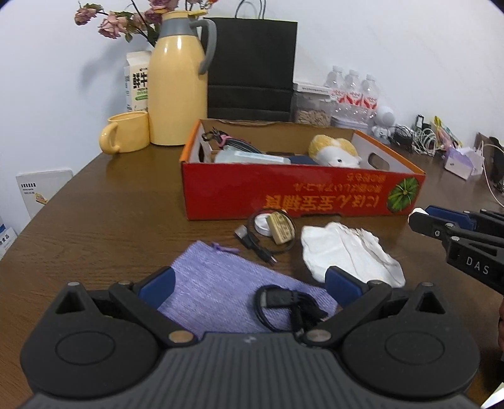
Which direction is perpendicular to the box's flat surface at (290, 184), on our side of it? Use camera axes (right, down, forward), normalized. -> (0.12, 0.57, -0.81)
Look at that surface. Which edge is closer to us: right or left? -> left
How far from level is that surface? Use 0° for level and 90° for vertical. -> 87 degrees
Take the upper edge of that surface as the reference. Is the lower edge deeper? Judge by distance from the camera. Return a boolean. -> true
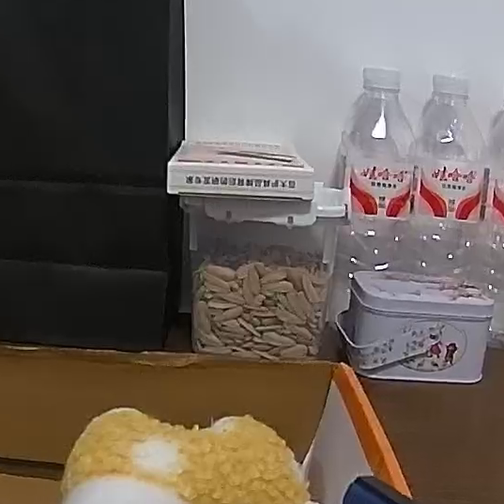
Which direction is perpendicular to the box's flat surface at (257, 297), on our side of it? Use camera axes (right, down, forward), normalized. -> (-0.11, 0.23, -0.97)
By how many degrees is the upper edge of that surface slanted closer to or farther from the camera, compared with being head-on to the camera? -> 17 degrees closer
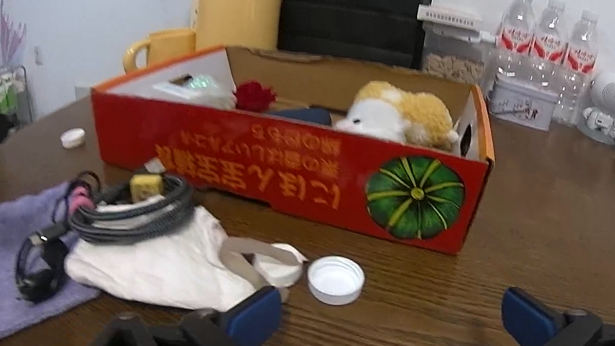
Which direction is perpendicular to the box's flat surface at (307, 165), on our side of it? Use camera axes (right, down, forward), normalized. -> (-0.37, 0.47, -0.81)
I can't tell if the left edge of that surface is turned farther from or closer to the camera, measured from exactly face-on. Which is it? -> farther
